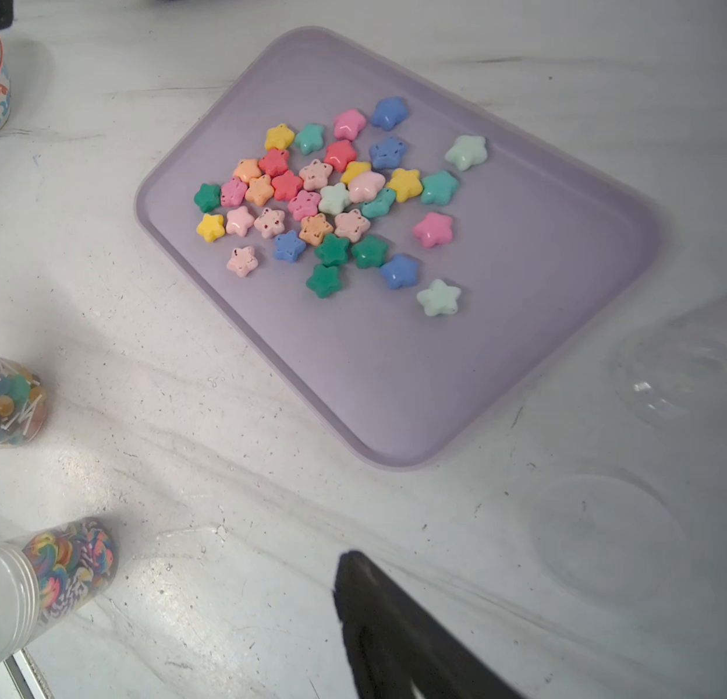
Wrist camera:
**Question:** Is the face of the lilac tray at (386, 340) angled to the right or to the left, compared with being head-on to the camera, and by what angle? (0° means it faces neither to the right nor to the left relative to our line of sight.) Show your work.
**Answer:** Normal (right, down, forward): [0.13, -0.23, -0.96]
Result: To the right by 10°.

